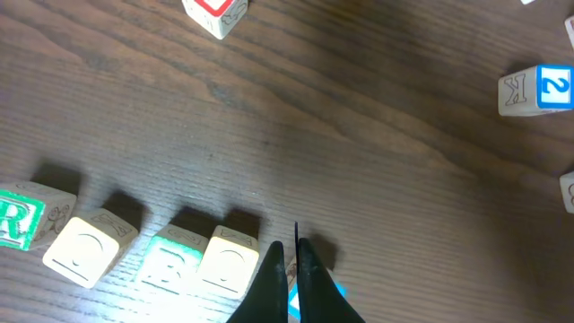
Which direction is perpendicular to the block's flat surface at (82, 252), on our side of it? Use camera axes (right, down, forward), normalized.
[0.13, 0.00, -0.99]
